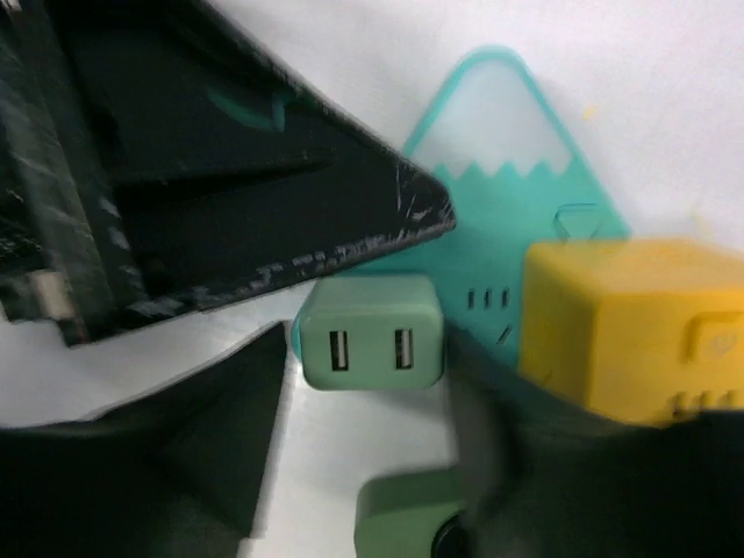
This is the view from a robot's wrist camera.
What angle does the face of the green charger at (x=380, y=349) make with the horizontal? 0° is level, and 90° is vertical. 8 deg
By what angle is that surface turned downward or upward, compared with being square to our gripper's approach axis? up by 41 deg
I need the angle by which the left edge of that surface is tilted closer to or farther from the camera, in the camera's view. closer by 2 deg
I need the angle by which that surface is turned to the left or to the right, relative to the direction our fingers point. right by 4 deg
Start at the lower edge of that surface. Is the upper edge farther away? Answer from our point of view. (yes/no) no
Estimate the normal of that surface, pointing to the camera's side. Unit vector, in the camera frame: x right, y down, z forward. [0.02, 0.17, -0.99]
